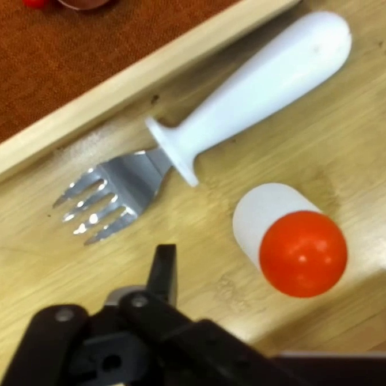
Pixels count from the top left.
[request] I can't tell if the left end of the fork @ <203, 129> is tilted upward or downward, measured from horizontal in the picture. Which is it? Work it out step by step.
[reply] Ends: left <68, 227>; right <347, 24>
Result: Downward.
